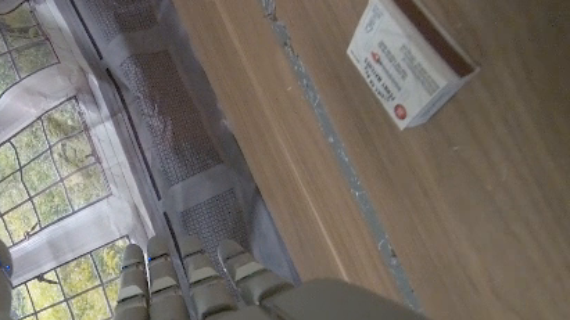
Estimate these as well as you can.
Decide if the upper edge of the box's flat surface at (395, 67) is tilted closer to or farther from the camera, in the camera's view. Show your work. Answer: Normal (right, down, forward): (-0.86, 0.40, -0.32)
Result: closer
